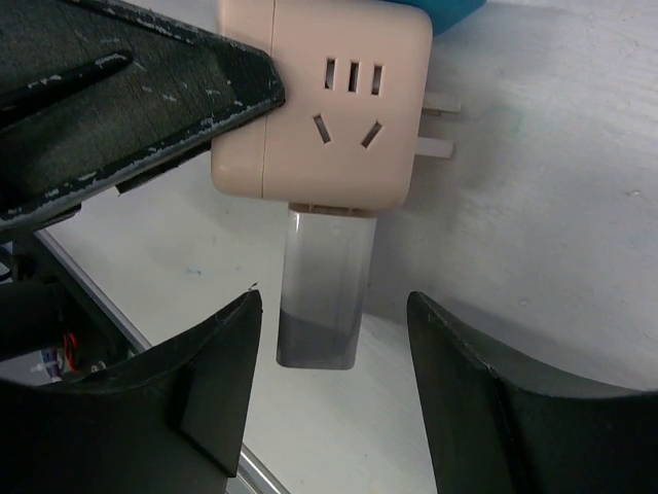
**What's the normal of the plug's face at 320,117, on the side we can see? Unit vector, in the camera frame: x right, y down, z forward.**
(0.11, 0.23, -0.97)

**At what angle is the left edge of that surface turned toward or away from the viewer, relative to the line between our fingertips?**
8 degrees toward

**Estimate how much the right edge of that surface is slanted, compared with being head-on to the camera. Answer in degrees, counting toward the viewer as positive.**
-5

